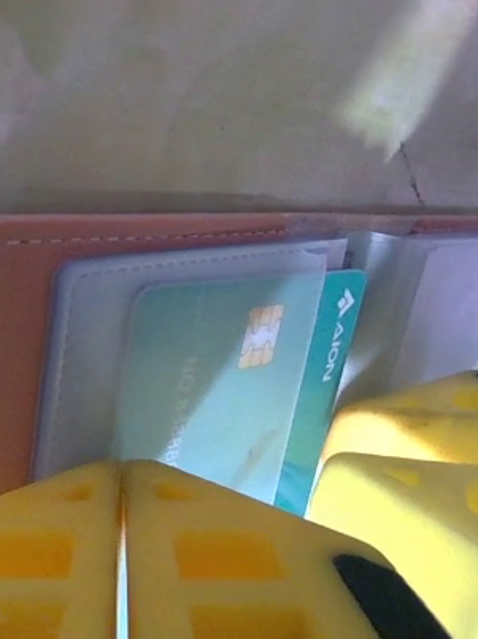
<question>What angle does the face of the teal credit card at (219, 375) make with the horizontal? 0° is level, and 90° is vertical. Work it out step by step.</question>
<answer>Normal (right, down, forward): [0.69, 0.36, -0.62]
Up: [0.71, 0.38, -0.59]
Result: 3 deg</answer>
